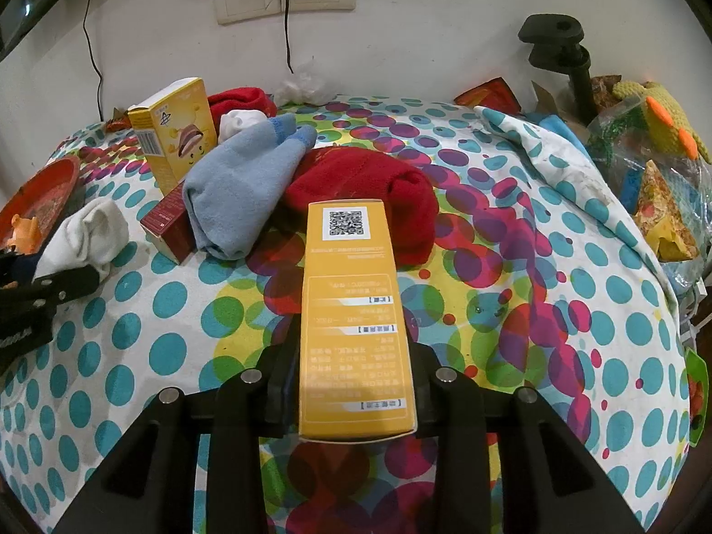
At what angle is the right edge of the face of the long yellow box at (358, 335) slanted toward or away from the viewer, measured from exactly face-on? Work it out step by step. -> Normal (right, down, forward): [0.02, -0.57, -0.82]
Result: 2° away from the viewer
